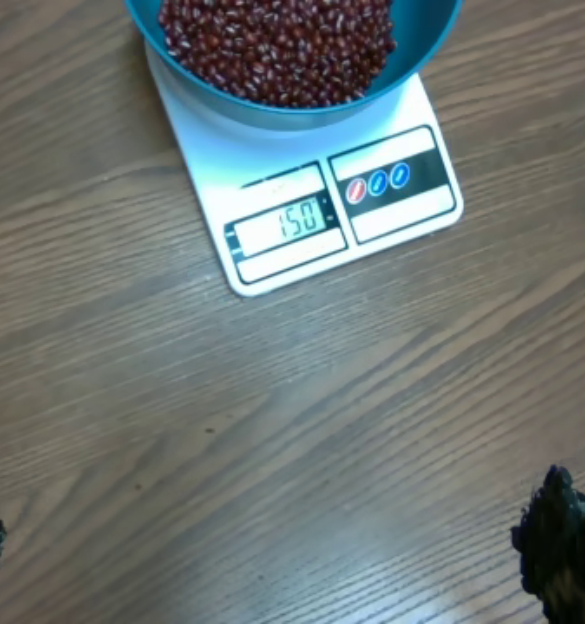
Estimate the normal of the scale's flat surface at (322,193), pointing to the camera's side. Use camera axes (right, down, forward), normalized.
x=0.13, y=0.01, z=-0.99

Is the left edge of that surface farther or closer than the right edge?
closer

